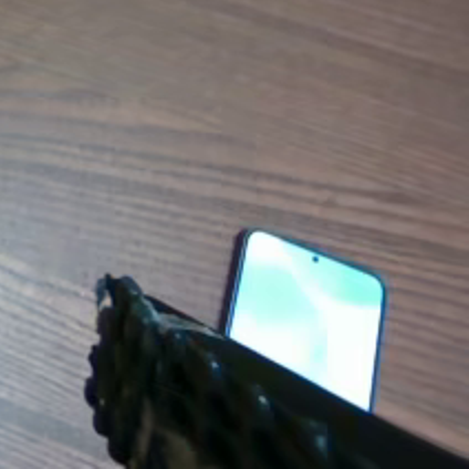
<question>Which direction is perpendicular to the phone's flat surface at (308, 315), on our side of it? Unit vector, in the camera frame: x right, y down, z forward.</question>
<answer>(0.48, -0.16, -0.86)</answer>
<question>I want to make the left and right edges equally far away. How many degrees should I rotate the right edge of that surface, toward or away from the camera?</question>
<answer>turn it 32° toward the camera</answer>
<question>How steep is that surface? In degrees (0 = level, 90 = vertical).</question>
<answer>3°</answer>
